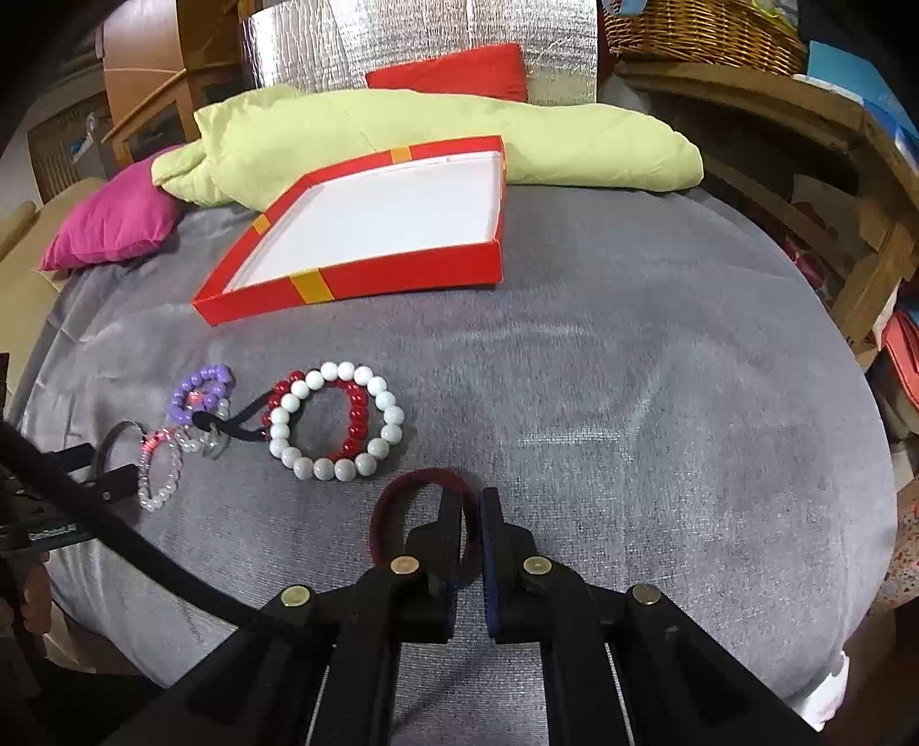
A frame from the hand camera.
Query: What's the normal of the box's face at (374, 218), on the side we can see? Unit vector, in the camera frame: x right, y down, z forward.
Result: x=-0.15, y=-0.58, z=-0.80
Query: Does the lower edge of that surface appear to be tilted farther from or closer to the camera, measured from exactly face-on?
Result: Closer to the camera.
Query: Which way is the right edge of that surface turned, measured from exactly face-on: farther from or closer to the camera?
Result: Closer to the camera.
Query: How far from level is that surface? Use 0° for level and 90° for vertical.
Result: 6°.
